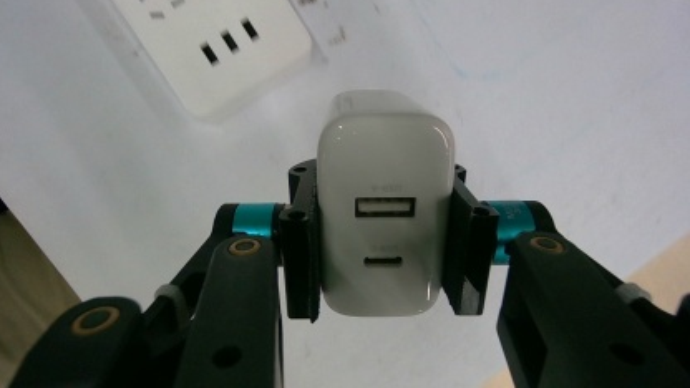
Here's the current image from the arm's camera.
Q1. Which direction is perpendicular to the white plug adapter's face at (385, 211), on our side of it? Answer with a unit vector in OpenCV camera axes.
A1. x=0.02, y=0.29, z=-0.96

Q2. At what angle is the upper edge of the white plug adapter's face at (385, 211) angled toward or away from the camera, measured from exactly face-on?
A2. Toward the camera by 19°.

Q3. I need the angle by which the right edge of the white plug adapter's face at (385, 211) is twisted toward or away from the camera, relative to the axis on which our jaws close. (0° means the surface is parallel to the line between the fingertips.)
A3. 0°.

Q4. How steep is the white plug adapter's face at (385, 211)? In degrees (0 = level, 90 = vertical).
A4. 15°.

